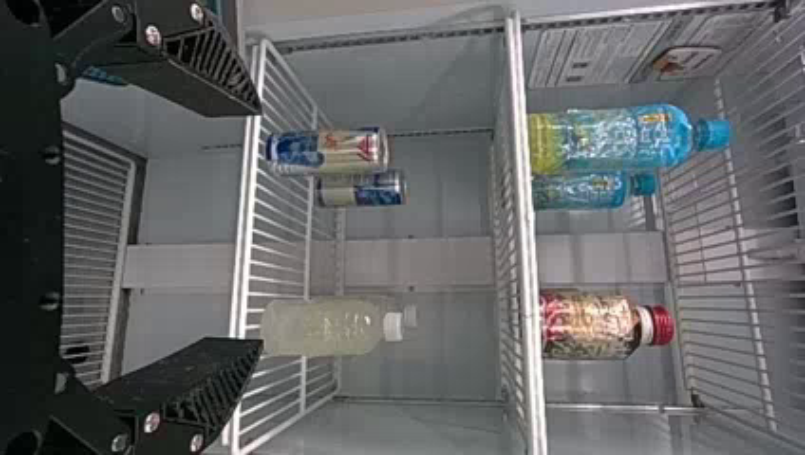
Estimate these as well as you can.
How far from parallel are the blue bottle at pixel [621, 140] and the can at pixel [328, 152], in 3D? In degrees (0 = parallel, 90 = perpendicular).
2°

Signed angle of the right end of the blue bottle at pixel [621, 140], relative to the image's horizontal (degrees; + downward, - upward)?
-3

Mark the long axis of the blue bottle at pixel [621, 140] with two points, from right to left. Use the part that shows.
[729, 135] and [531, 143]

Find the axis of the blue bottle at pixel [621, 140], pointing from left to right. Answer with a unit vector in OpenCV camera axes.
[0.99, -0.03, -0.11]

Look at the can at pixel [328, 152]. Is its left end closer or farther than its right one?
farther

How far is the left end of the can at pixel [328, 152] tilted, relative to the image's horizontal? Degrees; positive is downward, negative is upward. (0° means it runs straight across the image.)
2

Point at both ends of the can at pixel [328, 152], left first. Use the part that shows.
[264, 154] and [388, 150]

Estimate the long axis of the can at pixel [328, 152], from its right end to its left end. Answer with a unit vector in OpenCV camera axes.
[-0.99, 0.00, 0.13]

